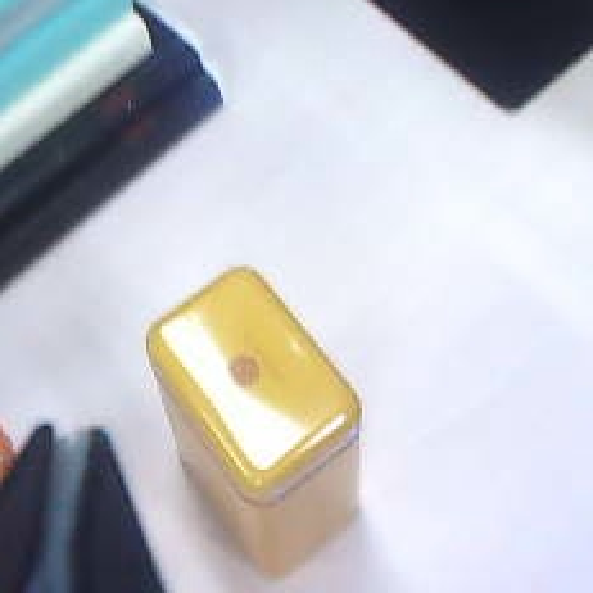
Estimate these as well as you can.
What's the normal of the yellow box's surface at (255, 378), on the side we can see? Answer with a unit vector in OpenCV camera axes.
[-0.08, -0.37, -0.93]
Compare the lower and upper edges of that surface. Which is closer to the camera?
The lower edge.
